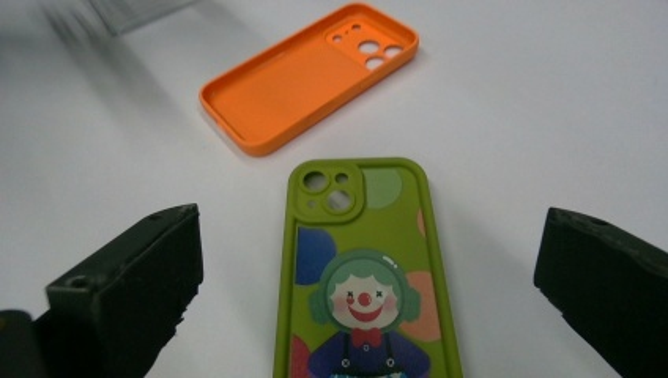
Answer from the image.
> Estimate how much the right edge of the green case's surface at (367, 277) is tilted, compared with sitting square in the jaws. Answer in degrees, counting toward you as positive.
4
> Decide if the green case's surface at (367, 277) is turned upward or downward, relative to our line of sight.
up
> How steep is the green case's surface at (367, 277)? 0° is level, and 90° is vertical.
1 deg
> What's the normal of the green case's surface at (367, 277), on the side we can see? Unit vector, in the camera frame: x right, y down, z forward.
x=-0.06, y=-0.54, z=-0.84
